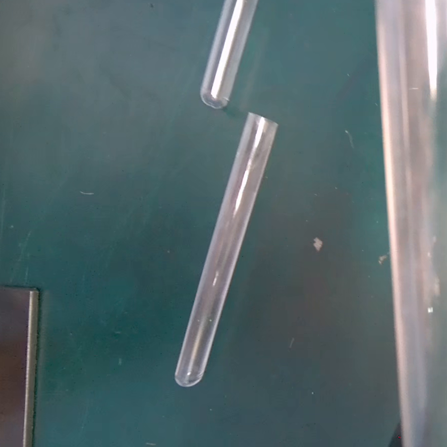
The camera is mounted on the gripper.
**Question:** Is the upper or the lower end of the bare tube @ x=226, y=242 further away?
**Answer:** Lower.

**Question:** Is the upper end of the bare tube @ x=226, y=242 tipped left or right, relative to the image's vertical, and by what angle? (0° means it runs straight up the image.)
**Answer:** Right by 16 deg.

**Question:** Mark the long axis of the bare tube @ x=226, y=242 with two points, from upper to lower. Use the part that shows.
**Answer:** x=262, y=116 and x=186, y=386

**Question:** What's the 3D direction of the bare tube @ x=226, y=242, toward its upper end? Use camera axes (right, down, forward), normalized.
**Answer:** (0.24, -0.95, -0.20)

